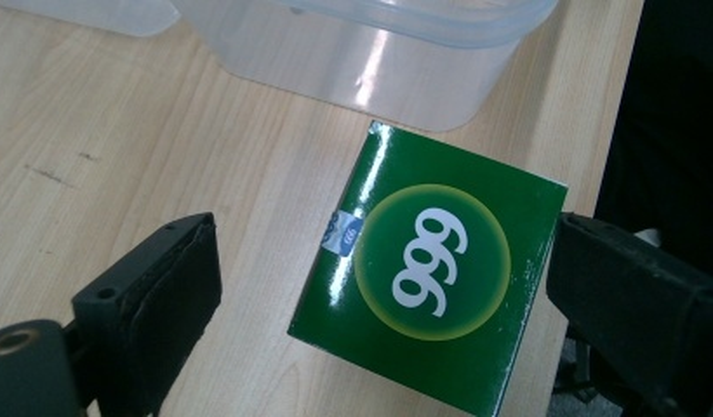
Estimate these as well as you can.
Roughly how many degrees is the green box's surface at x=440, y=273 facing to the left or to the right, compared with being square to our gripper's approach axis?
To the left by 6 deg
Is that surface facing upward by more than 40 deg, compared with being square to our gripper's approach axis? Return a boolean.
False
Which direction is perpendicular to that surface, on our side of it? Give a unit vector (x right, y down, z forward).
x=-0.05, y=-0.20, z=-0.98
